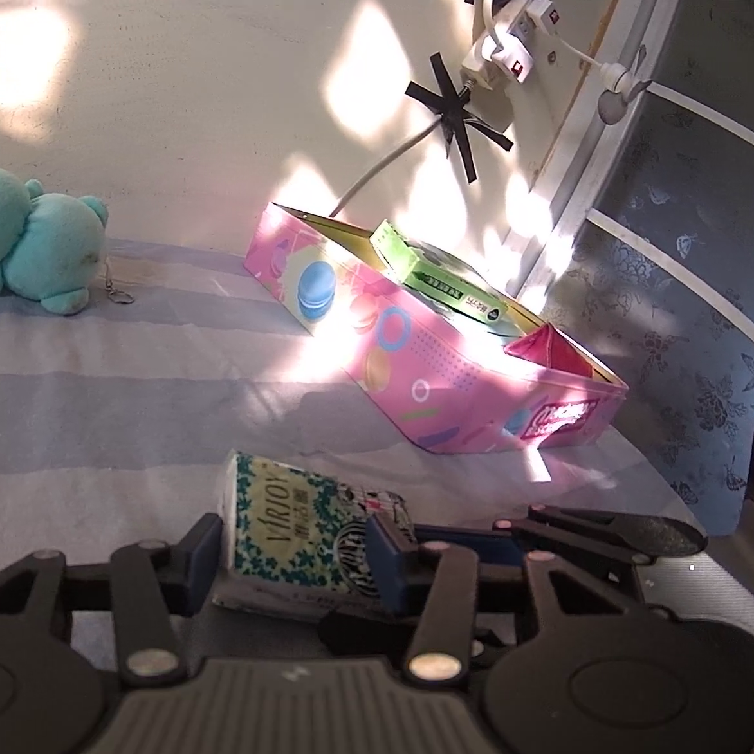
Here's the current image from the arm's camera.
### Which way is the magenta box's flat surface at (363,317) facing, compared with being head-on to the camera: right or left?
left

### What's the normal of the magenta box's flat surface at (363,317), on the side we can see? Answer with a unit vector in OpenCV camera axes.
(-0.72, -0.07, -0.69)

